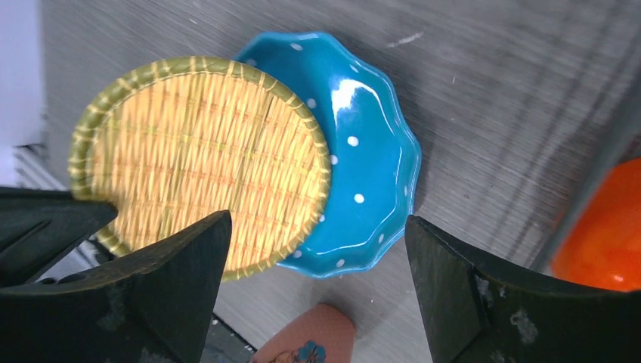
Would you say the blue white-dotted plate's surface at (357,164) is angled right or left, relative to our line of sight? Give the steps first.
Normal (right, down, forward): [-0.47, 0.30, -0.83]
Result: left
